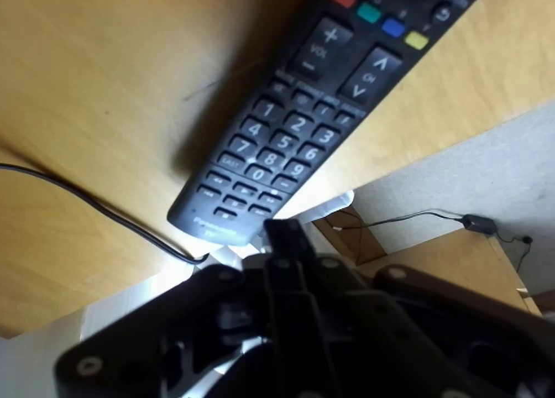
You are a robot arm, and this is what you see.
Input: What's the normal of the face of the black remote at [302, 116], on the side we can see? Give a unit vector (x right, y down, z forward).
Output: x=0.10, y=0.70, z=-0.70
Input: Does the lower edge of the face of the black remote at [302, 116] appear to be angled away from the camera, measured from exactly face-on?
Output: Yes.
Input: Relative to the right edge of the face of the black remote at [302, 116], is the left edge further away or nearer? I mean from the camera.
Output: Nearer.
